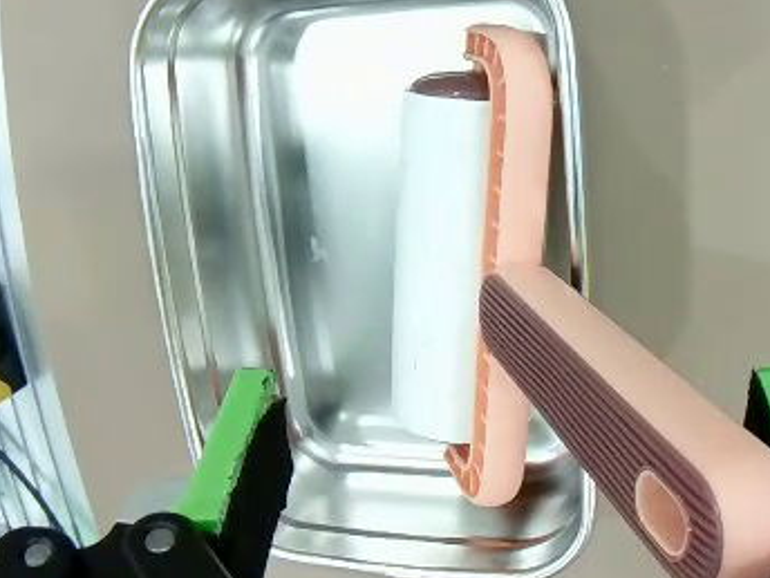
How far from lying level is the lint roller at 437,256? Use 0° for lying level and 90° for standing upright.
2°
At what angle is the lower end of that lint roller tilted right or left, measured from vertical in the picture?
2° left
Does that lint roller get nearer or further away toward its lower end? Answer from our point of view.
further away
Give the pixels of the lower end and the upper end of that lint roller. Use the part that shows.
432,441 and 446,70
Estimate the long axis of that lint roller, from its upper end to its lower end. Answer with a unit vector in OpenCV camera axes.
x=-0.02, y=0.94, z=0.35
